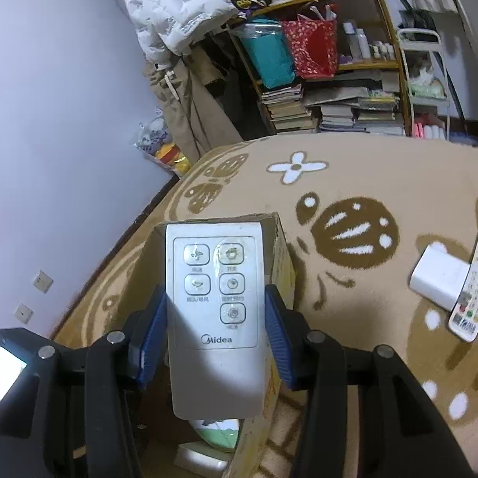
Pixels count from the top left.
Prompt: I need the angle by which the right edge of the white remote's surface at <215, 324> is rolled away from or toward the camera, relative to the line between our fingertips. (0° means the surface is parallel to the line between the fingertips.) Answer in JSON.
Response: {"direction": "away", "degrees": 5}

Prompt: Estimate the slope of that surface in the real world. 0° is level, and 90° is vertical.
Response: 44°

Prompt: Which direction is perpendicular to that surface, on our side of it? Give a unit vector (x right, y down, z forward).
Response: [0.19, -0.20, -0.96]

